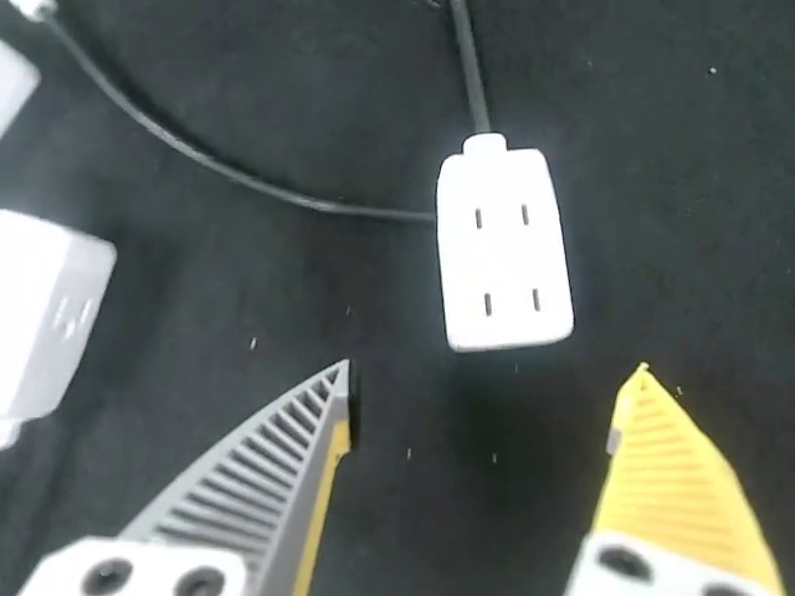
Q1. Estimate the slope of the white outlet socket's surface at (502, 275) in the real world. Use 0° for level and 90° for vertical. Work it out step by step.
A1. Normal (right, down, forward): (-0.04, -0.13, -0.99)
Up: (0.02, -0.06, -1.00)
Result: 5°

